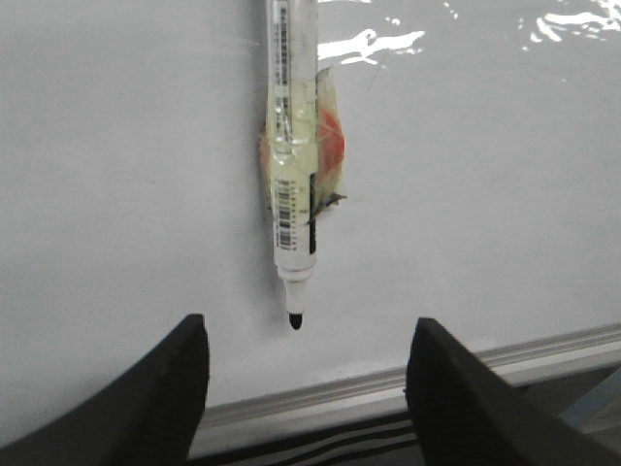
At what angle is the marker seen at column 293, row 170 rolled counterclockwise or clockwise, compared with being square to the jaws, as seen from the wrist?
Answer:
CCW by 2 deg.
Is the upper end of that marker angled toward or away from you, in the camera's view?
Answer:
Toward.
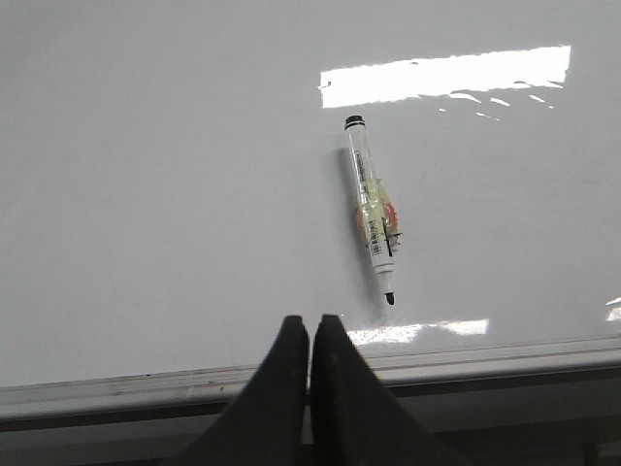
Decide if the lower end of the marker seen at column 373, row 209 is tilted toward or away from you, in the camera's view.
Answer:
Toward.
